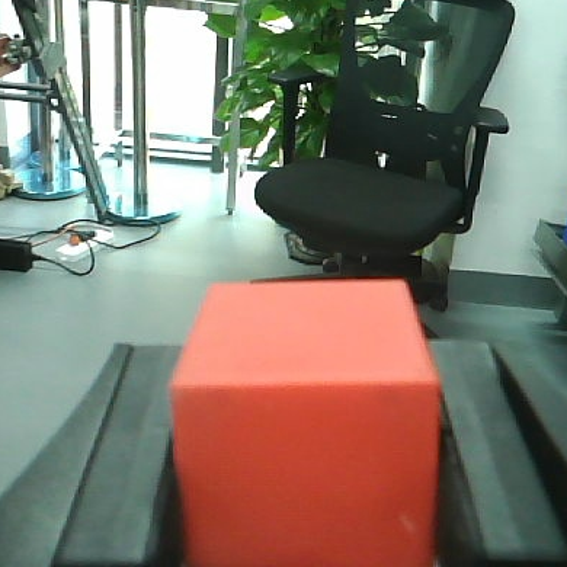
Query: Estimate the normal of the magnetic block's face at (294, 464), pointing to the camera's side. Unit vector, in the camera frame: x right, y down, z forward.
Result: x=-0.01, y=0.36, z=-0.93
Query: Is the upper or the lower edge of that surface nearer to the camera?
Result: The upper edge
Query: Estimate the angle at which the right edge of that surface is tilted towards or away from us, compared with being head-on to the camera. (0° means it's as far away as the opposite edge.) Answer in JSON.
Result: {"direction": "away", "degrees": 1}
